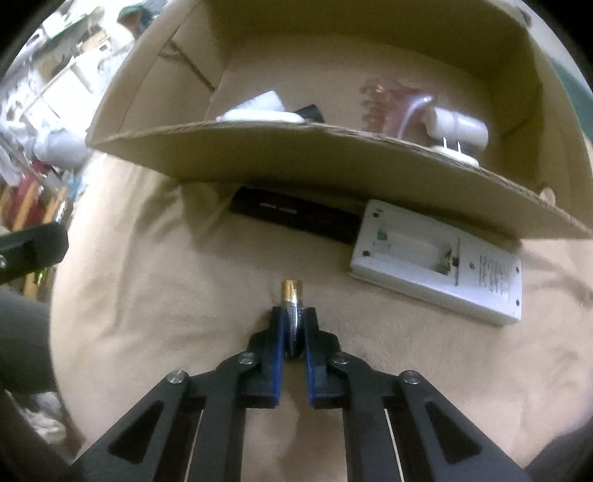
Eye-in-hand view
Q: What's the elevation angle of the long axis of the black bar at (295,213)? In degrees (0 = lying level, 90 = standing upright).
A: 1 degree
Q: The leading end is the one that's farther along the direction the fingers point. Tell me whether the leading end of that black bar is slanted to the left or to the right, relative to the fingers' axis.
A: Left
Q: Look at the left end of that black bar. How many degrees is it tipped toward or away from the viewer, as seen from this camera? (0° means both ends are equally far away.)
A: 15 degrees away
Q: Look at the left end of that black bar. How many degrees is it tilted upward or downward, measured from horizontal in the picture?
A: 16 degrees up
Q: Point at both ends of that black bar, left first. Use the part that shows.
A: (232,197) and (357,232)
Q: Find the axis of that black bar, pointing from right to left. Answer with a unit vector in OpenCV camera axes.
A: (-0.93, -0.29, 0.20)
